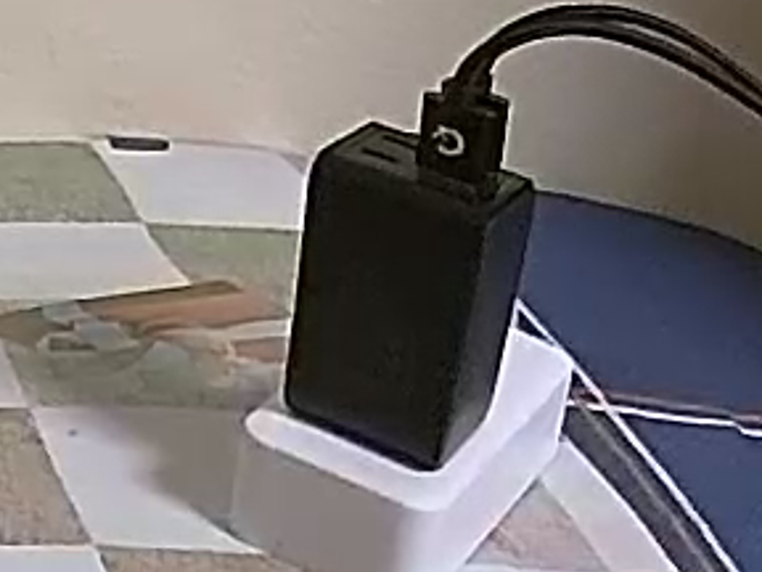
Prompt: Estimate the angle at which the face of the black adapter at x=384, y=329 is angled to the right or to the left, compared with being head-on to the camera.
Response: 20° left

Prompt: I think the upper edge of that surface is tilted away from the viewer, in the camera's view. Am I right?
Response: No

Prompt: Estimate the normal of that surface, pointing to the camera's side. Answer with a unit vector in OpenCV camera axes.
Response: [-0.32, 0.33, -0.89]

